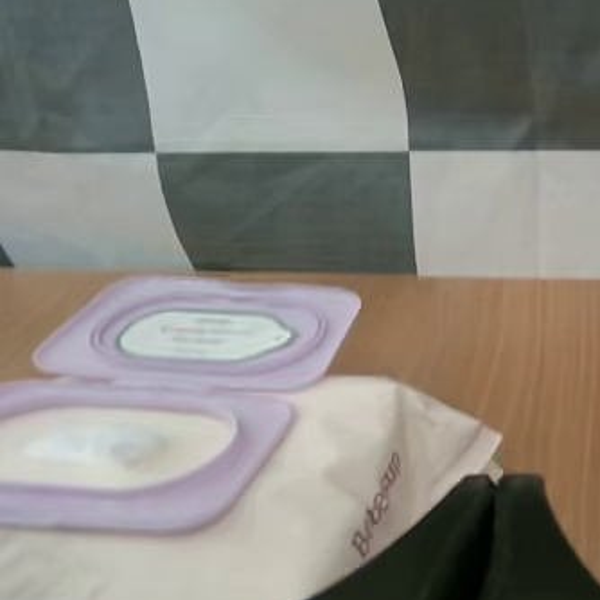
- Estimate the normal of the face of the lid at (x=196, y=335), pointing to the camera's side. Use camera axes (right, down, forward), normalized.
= (-0.14, -0.85, -0.51)
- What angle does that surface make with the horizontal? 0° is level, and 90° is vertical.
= 4 degrees.
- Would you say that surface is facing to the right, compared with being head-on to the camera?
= No.
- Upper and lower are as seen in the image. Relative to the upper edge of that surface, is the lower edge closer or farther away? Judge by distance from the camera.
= Closer.
